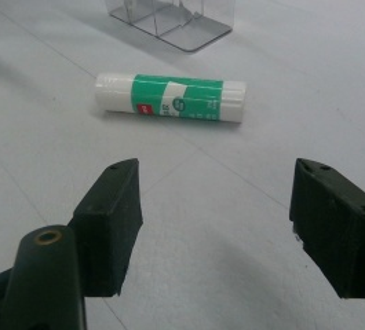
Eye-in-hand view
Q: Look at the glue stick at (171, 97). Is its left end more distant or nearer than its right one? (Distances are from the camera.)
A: More distant
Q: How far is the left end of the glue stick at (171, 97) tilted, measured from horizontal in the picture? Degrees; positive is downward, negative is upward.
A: -5
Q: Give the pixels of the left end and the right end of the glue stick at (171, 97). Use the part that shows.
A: (95, 90) and (243, 104)
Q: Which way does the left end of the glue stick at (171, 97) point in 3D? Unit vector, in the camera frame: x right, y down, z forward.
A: [-0.98, -0.12, 0.17]
